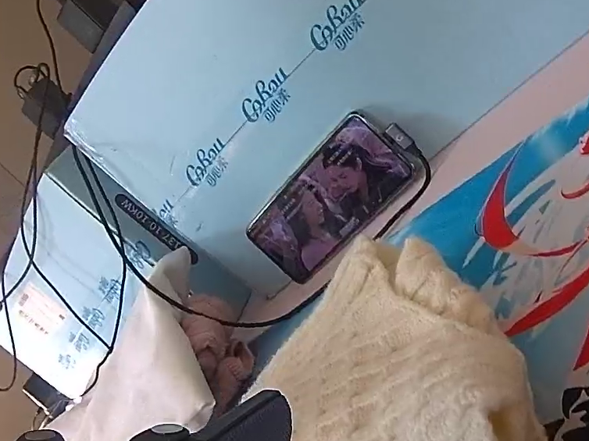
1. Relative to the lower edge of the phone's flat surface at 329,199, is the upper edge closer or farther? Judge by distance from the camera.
closer
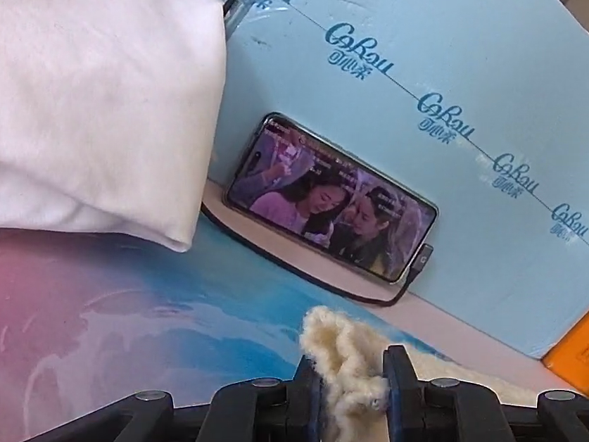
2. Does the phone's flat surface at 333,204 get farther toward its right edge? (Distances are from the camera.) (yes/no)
yes
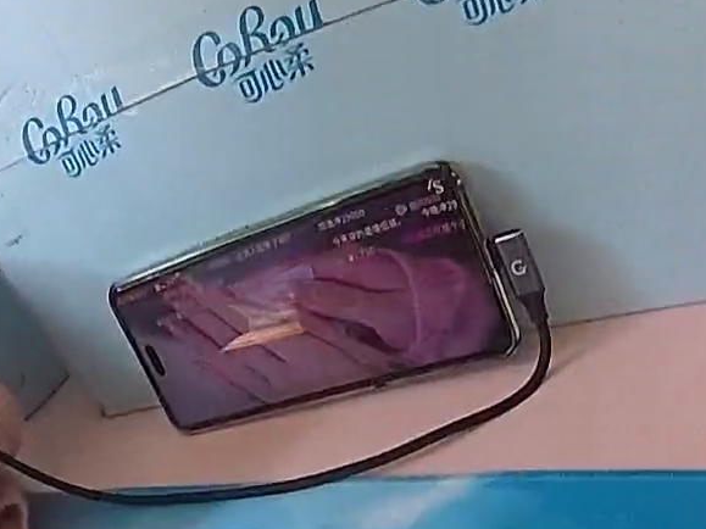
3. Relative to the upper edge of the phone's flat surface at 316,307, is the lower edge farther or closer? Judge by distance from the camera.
farther
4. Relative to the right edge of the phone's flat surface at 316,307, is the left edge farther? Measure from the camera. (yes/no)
yes
